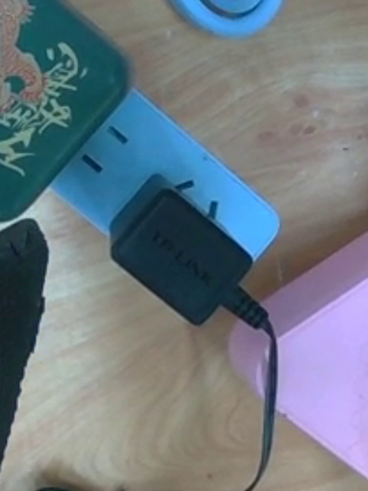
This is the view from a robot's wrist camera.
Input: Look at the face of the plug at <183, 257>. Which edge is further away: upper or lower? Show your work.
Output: Normal (right, down, forward): (0.06, 0.27, -0.96)
Result: lower
